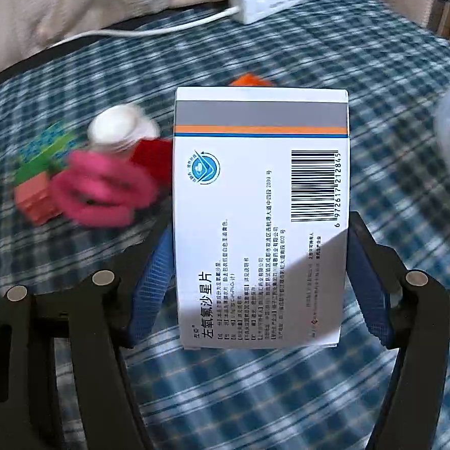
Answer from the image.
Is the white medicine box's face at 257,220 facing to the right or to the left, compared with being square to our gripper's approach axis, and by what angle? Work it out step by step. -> Normal (right, down, forward): [-0.08, 0.13, -0.99]
Fingers: [0.09, -0.53, 0.84]
Result: right by 1 degree
